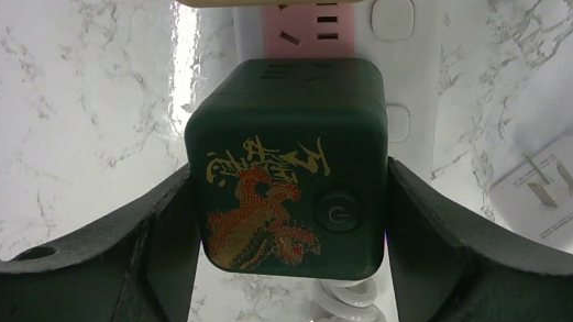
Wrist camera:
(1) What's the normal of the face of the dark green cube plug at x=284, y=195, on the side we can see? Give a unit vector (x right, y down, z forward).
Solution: x=-0.16, y=0.47, z=-0.86
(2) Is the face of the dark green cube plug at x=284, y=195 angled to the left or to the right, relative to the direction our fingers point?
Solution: left
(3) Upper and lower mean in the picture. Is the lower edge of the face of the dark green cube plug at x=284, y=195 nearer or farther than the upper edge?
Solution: farther
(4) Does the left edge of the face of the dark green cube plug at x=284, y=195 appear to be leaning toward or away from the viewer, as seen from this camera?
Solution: away
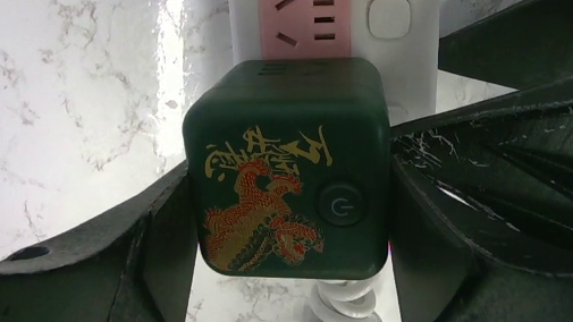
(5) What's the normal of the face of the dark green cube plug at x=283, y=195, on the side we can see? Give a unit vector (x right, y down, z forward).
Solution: x=-0.10, y=0.37, z=-0.92
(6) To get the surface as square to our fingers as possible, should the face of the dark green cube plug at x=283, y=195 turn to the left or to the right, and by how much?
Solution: turn it 5 deg right
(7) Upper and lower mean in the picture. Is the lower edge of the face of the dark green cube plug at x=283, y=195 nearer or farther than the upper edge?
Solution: farther
